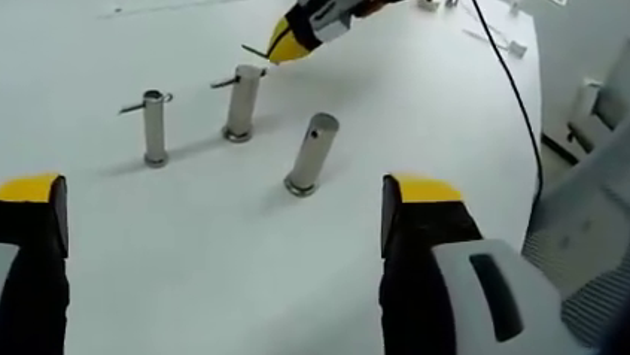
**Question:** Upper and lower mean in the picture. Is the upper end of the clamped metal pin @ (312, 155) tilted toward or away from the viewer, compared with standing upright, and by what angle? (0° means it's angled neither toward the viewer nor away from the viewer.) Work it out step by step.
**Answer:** Ends: upper (328, 114); lower (295, 195)
Axis, lower to upper (right, down, forward): [0.28, -0.64, -0.72]
Up: [0.28, -0.64, -0.72]
Result: 0°

